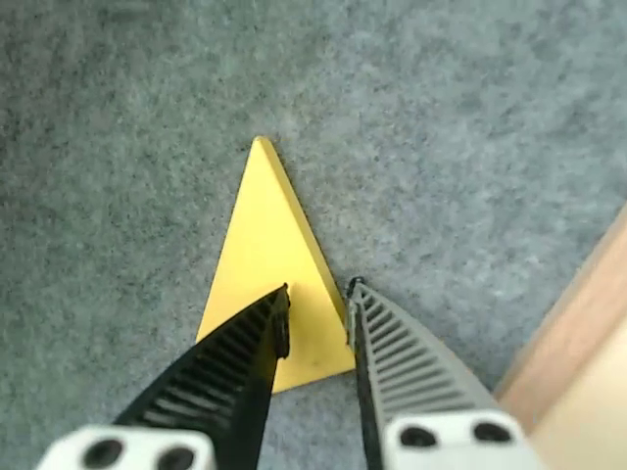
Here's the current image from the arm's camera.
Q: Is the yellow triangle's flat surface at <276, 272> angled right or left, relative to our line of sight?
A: left
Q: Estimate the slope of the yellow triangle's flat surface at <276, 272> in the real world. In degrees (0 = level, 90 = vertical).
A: 3 degrees
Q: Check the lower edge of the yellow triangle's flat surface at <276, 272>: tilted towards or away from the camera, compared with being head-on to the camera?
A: away from the camera
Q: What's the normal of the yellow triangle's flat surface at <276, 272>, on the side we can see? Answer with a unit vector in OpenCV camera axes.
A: x=-0.32, y=0.23, z=-0.92
